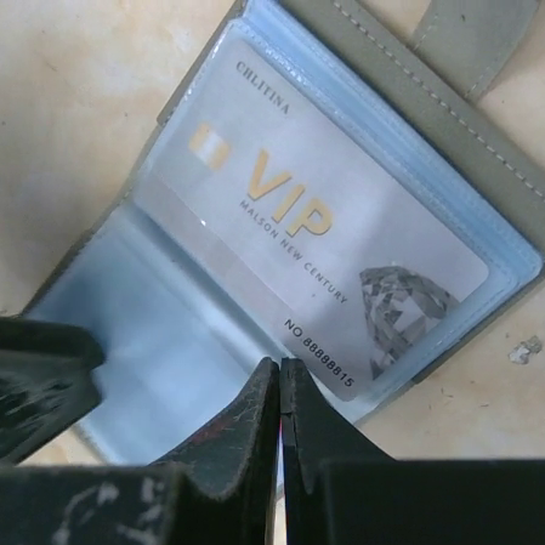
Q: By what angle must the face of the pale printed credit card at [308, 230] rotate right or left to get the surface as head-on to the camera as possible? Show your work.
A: Normal (right, down, forward): (-0.37, 0.16, -0.91)
Result: Turn it right by 18 degrees
